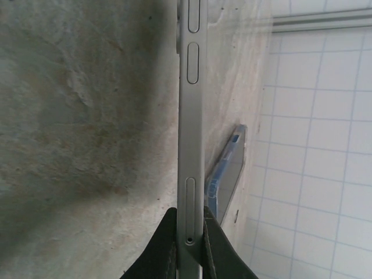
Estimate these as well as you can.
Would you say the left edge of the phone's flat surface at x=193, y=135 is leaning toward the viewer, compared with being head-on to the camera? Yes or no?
yes

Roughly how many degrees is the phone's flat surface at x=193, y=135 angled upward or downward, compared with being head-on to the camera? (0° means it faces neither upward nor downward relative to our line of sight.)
1° upward

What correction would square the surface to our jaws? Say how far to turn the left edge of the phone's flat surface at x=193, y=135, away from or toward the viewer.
turn it 8° away from the viewer

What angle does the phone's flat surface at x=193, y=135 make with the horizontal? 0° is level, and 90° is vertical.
58°

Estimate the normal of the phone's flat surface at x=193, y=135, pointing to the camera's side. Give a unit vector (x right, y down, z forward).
x=0.13, y=-0.01, z=-0.99

